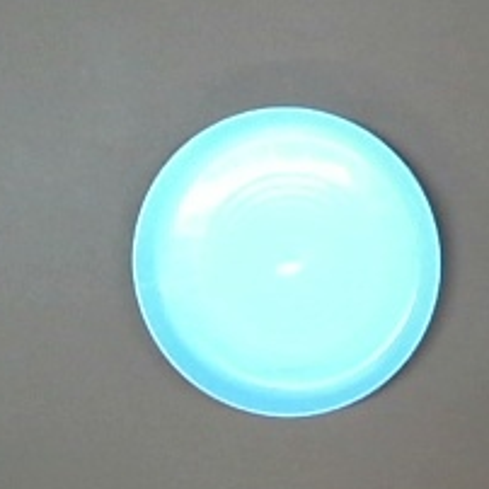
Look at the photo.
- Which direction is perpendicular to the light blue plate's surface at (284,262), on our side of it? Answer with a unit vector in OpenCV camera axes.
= [-0.23, 0.07, -0.97]
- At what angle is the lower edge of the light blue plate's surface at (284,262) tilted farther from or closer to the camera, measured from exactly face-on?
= Farther by 5°.
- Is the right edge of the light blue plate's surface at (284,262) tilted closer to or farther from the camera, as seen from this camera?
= Closer.
